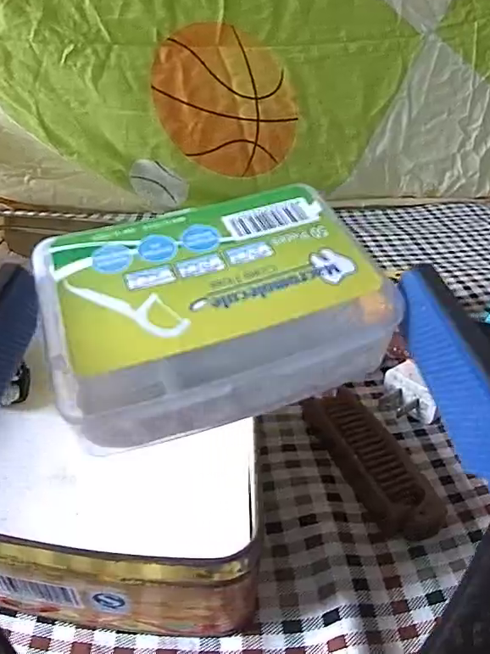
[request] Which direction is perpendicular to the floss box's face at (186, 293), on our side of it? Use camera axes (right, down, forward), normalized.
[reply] x=0.02, y=-0.49, z=-0.87
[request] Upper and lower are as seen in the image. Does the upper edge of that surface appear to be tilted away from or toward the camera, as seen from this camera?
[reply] away
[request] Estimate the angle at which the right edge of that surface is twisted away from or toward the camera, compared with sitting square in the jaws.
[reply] toward by 2 deg
